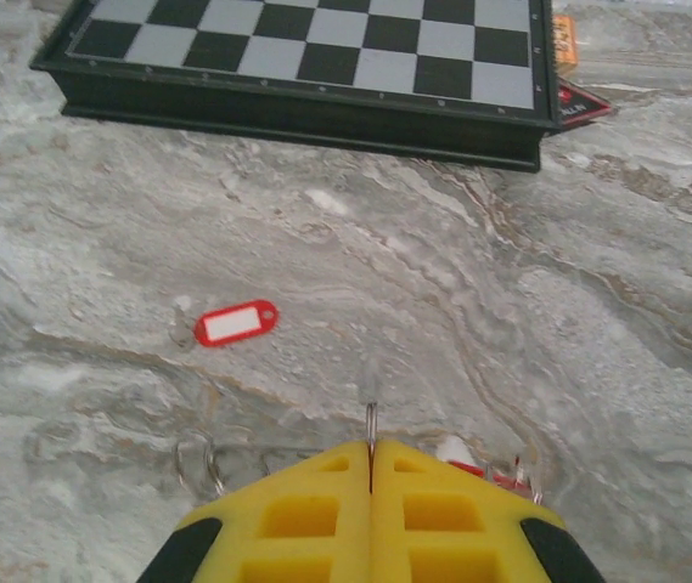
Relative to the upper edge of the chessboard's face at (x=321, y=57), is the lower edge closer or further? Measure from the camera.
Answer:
closer
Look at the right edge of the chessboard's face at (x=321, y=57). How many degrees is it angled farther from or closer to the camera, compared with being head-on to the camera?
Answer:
3 degrees closer
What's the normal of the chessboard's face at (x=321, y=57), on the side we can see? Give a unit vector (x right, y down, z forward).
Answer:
(0.00, -0.45, -0.89)
